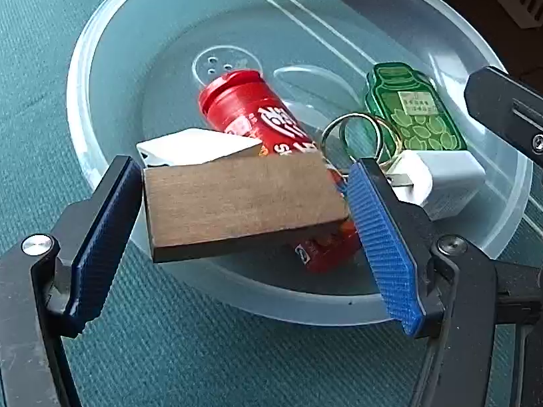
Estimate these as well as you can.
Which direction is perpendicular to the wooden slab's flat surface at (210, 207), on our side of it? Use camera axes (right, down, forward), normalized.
(0.09, -0.42, -0.90)

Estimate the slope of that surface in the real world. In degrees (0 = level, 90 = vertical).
4 deg

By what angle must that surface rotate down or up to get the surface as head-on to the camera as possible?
turn it down by 24 deg

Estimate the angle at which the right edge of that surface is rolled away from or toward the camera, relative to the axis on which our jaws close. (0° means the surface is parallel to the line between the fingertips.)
away from the camera by 1 deg

